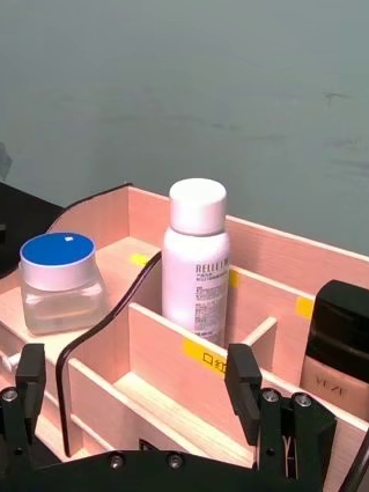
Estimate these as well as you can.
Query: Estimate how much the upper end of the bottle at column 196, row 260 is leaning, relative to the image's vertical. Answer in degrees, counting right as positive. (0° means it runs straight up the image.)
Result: 3
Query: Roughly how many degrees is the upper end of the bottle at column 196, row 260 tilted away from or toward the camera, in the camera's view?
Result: Toward the camera by 24 deg
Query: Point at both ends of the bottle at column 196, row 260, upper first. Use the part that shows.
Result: column 201, row 178 and column 192, row 343
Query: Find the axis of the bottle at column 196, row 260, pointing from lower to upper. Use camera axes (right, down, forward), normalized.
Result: [0.05, -0.93, -0.37]
